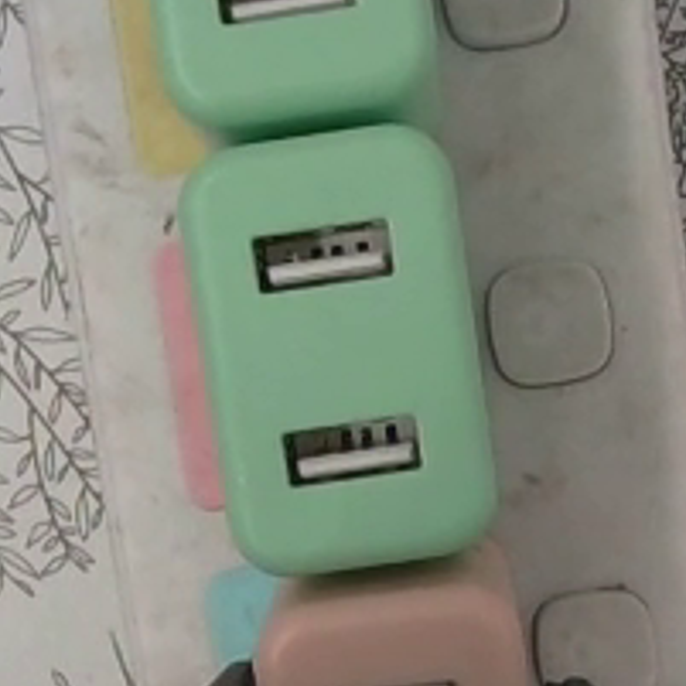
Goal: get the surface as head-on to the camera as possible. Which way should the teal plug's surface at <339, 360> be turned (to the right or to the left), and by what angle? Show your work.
Normal (right, down, forward): [-0.05, -0.05, -1.00]
Result: Turn it 3 degrees right
